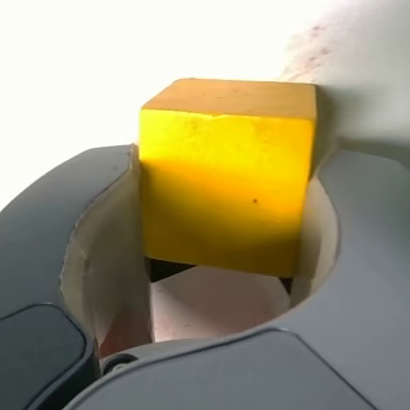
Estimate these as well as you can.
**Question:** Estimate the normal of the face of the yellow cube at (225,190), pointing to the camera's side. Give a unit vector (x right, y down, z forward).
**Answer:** (-0.21, 0.39, -0.90)

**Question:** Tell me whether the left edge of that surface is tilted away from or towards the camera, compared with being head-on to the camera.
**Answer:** away from the camera

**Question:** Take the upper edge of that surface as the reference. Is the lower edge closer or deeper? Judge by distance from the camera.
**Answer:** deeper

